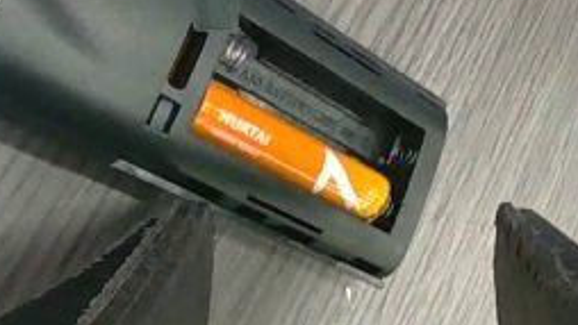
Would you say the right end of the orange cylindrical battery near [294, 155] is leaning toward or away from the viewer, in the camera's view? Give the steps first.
Ends: right [389, 205]; left [198, 104]
Axis, left to right (right, down, forward): x=0.76, y=0.40, z=0.52
Result: Away
